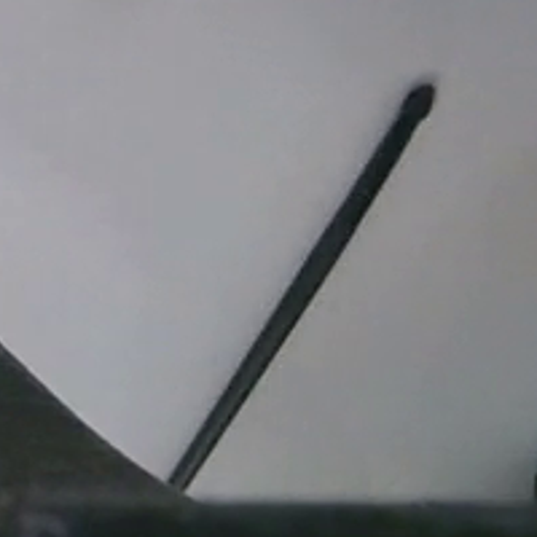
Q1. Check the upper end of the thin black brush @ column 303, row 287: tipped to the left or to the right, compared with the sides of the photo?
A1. right

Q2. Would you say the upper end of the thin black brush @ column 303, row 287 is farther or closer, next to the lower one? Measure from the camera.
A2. closer

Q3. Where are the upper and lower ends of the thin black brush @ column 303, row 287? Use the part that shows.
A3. column 431, row 82 and column 176, row 488

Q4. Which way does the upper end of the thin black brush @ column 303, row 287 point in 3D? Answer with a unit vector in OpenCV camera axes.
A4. [0.51, -0.84, -0.21]

